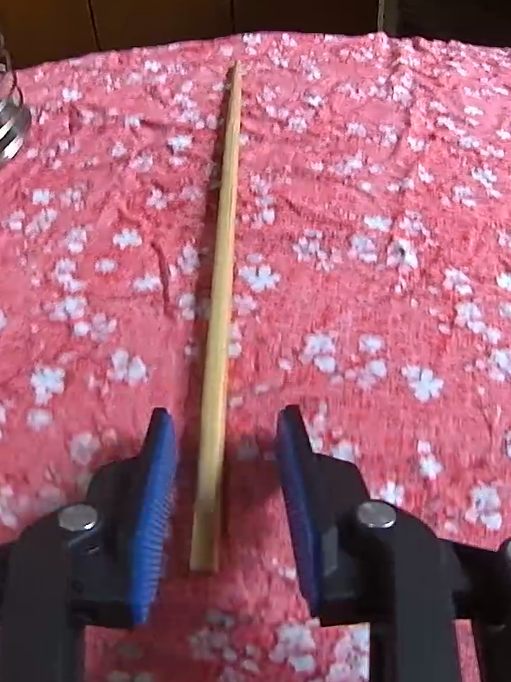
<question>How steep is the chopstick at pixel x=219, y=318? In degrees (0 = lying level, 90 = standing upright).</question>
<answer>0 degrees</answer>
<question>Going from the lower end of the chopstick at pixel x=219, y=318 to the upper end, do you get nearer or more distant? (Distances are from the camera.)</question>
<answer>more distant</answer>
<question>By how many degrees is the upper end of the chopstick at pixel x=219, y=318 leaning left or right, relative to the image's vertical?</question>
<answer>right by 4 degrees</answer>
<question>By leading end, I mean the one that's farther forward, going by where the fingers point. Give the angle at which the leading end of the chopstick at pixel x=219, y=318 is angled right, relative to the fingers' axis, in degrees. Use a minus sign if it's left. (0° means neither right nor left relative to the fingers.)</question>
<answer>3</answer>
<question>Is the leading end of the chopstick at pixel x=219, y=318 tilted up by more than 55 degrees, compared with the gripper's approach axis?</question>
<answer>no</answer>
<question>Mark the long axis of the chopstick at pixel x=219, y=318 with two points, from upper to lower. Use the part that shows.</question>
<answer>x=236, y=62 and x=204, y=572</answer>
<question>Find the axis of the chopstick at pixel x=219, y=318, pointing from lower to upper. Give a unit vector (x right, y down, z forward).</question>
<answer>[0.01, -0.82, 0.57]</answer>
